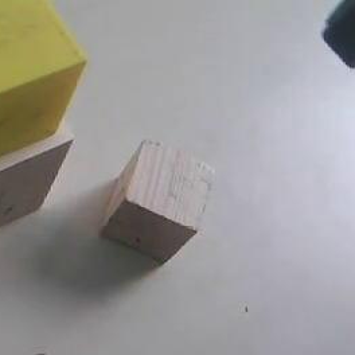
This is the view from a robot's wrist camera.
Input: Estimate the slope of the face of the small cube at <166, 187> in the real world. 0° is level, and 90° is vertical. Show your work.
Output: Normal (right, down, forward): [0.40, -0.50, -0.77]
Up: [0.39, -0.51, -0.77]
Result: 1 deg.
